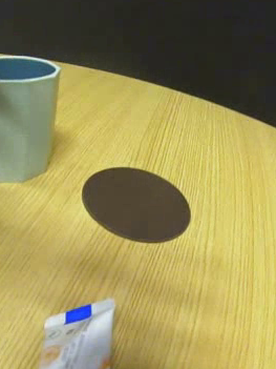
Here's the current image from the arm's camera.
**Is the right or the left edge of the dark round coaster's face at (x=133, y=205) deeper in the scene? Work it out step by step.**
Normal (right, down, forward): [0.26, -0.74, -0.62]
Result: right

